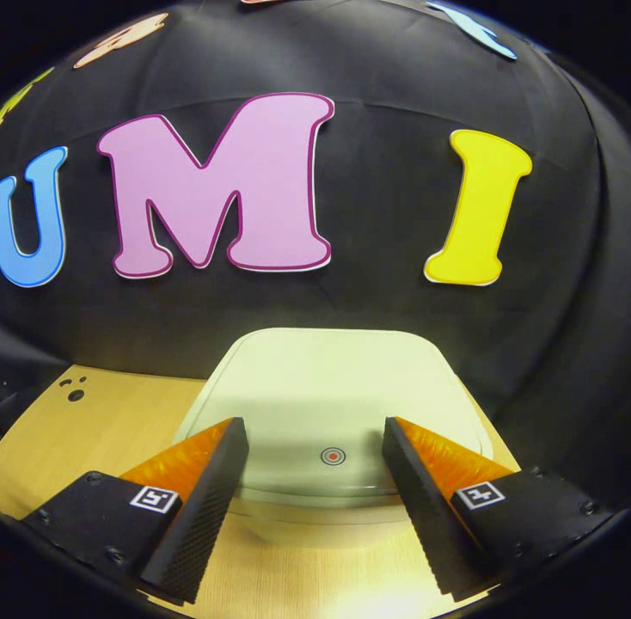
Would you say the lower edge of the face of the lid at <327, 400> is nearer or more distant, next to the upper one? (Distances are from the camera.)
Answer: Nearer
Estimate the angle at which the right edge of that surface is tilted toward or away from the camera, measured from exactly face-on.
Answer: 3 deg away from the camera
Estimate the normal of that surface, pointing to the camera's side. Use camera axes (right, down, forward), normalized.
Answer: (0.01, -0.91, -0.42)
